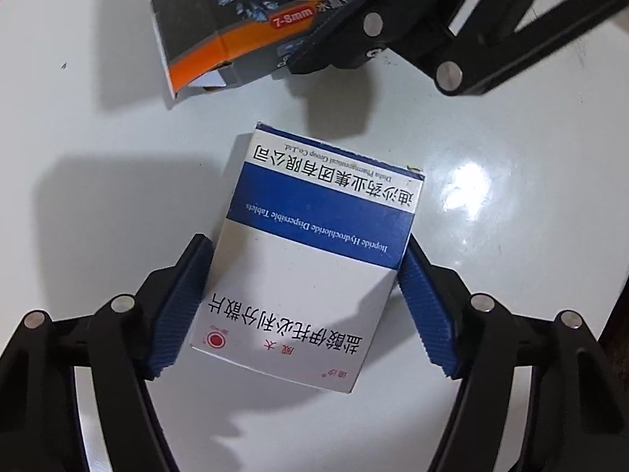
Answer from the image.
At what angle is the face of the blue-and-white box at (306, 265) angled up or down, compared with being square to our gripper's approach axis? 27° up.
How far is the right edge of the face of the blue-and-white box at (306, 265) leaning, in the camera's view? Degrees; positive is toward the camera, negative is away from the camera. 0
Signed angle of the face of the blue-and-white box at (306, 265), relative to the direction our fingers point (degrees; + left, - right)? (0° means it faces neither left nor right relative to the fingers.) 2
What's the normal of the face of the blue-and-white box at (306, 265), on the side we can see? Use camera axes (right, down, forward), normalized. [0.02, 0.05, -1.00]
